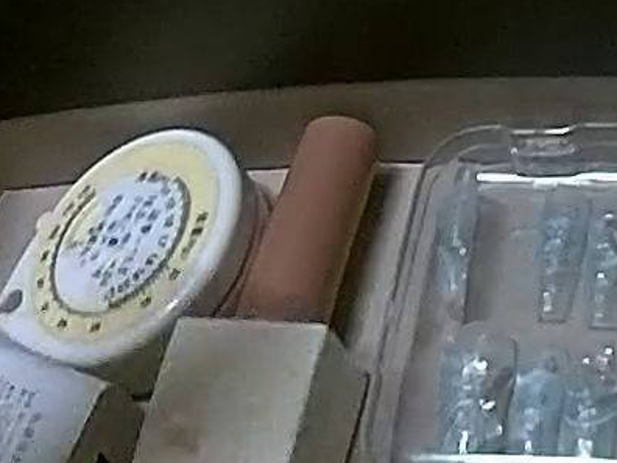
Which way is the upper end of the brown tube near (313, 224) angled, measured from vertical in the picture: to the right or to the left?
to the right
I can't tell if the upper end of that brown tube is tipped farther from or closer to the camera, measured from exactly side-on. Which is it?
farther from the camera
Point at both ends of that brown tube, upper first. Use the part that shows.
(352, 118) and (277, 331)
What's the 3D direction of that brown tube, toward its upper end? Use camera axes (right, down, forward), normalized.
(0.29, -0.85, 0.45)
